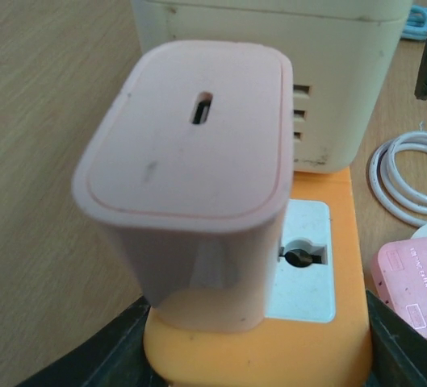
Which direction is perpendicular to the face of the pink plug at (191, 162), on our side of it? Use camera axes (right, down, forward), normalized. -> (-0.09, -0.57, -0.82)
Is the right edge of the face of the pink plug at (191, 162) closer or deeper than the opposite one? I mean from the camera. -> closer
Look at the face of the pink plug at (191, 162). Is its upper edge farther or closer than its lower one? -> farther
